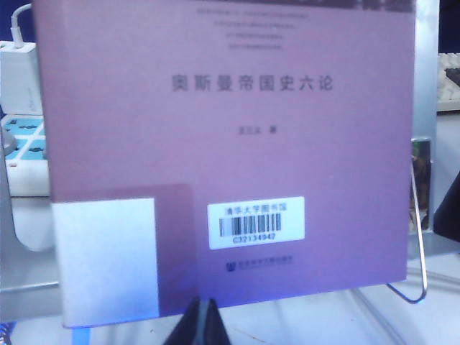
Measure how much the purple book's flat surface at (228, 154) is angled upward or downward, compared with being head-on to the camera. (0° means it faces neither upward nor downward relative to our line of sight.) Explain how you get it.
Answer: Normal (right, down, forward): [0.23, 0.12, -0.97]
Result: 4° downward.
